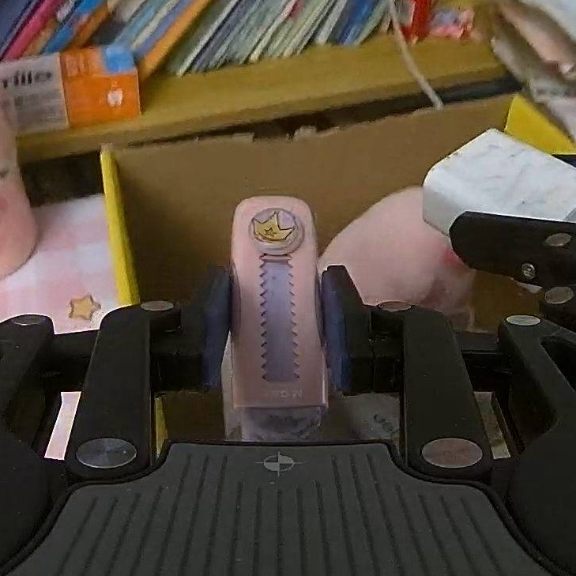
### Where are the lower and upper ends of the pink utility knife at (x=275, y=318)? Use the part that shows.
(x=284, y=440) and (x=267, y=195)

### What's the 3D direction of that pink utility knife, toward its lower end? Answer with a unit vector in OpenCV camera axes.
(0.07, 0.98, -0.16)

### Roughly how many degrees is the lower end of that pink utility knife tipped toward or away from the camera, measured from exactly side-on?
7 degrees toward

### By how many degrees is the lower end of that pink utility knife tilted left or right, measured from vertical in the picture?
4 degrees right

